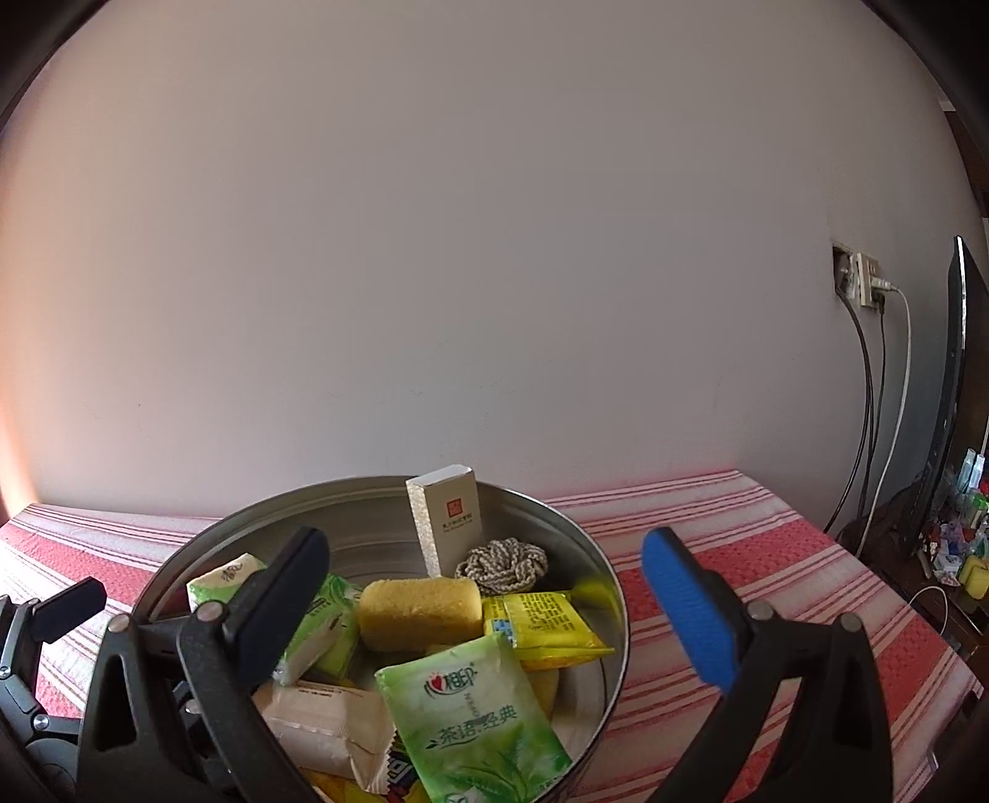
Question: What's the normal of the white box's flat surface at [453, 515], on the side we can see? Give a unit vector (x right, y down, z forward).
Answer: (0.50, -0.06, -0.86)

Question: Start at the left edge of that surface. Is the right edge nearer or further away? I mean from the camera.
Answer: further away

